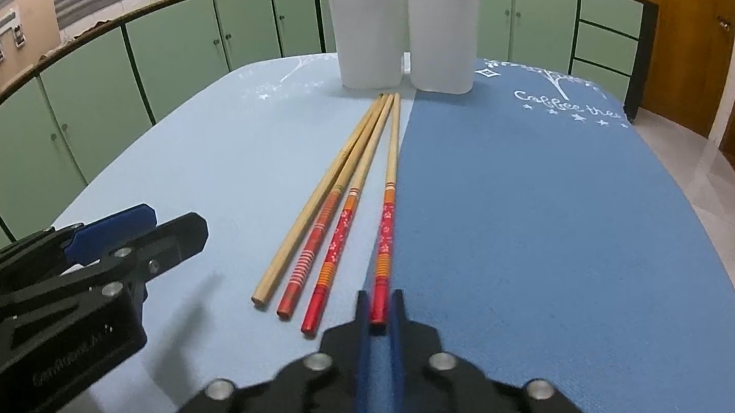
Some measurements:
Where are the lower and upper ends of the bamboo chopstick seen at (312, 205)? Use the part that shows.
(256, 306) and (373, 107)
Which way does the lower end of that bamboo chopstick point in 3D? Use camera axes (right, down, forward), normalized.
[-0.26, 0.64, -0.72]
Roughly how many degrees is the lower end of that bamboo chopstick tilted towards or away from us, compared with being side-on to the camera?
49° towards.
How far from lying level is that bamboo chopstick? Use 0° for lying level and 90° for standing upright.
1°.
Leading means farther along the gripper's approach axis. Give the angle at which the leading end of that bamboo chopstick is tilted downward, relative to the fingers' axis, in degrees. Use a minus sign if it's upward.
-30
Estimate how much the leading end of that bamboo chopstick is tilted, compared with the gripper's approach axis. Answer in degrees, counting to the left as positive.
-16
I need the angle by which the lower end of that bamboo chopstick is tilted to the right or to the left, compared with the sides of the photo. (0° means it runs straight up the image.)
30° left.
